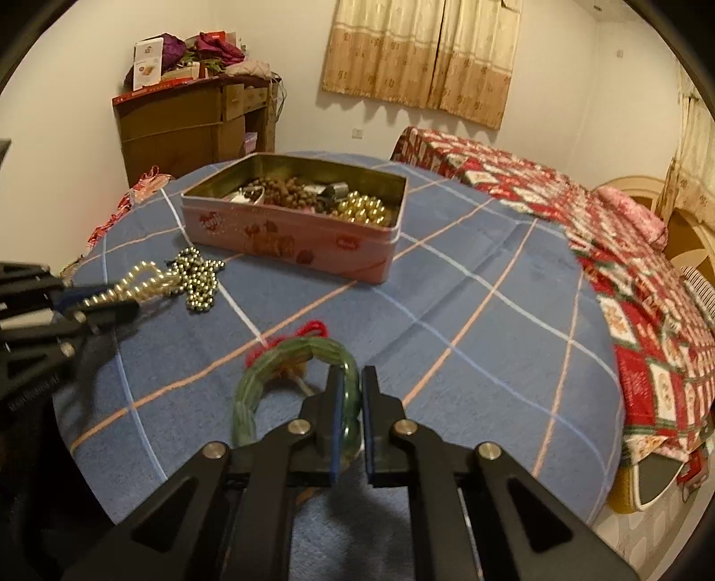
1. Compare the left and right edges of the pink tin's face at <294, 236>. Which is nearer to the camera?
Right.
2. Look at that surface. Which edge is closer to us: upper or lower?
Upper.
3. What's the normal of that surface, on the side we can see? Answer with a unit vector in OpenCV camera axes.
(-0.20, 0.59, -0.78)
